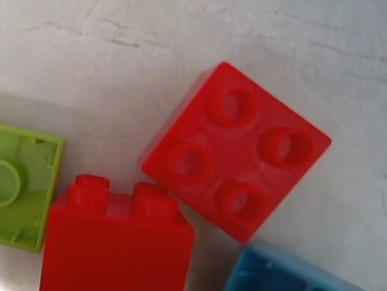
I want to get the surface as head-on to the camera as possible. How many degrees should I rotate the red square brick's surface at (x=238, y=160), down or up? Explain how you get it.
Normal (right, down, forward): [0.21, 0.07, -0.97]
Result: Turn it up by 7 degrees
